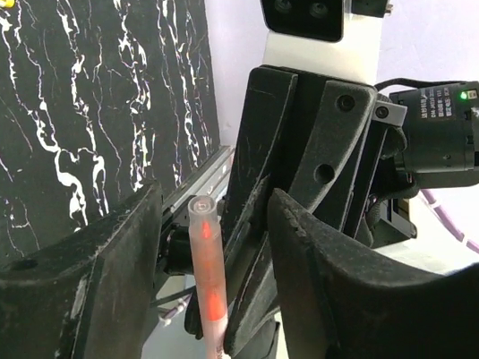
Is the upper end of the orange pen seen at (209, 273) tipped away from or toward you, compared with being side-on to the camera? Toward me
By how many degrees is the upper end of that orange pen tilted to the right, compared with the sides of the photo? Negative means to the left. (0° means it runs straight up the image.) -7
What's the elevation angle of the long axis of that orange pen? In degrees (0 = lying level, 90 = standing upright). 7 degrees
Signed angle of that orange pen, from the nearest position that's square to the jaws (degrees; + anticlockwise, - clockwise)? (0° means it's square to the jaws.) 3
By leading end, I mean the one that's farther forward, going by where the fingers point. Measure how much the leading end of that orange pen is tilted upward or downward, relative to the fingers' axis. Upward by 74 degrees
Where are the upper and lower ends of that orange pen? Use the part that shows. (200, 196) and (219, 358)
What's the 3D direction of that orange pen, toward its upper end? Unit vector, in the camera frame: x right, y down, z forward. x=-0.03, y=-0.78, z=-0.62
